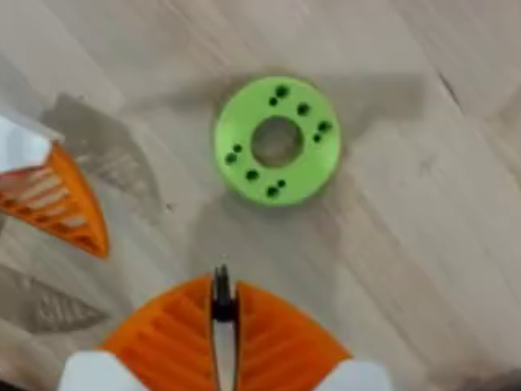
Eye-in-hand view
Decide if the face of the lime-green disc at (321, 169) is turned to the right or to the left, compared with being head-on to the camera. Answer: Right
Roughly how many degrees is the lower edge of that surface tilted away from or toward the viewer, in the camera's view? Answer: 8° away
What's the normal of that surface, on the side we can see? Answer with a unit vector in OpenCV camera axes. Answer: [0.08, 0.18, -0.98]
